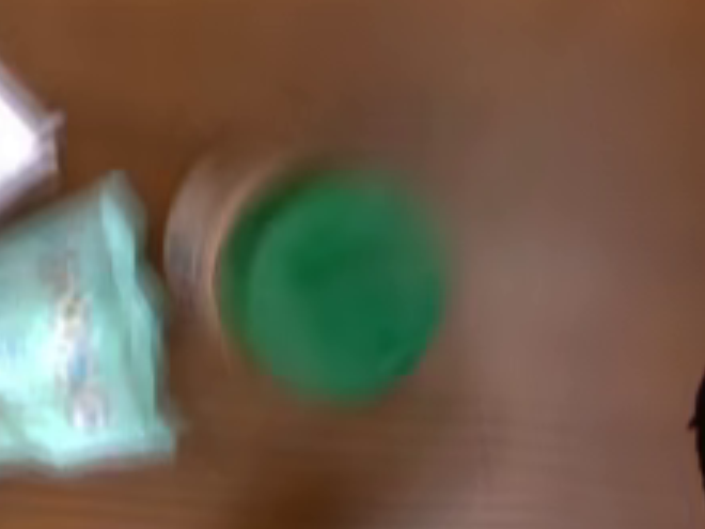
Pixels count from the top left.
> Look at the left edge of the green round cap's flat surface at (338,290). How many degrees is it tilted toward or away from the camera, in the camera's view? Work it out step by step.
Normal (right, down, forward): [0.42, 0.19, -0.89]
Result: 25° toward.
